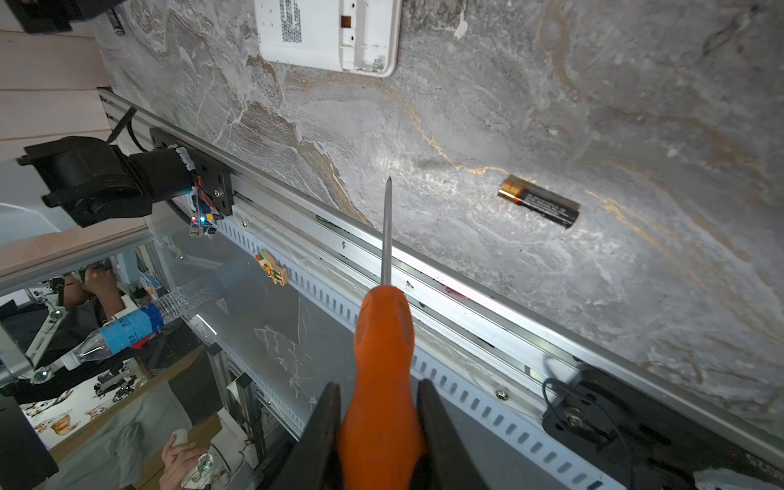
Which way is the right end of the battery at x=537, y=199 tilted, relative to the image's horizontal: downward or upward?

downward

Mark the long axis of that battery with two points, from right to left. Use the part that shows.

x=576, y=218 and x=502, y=181

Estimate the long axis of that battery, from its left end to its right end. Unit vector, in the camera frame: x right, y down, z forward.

x=0.82, y=0.51, z=-0.27

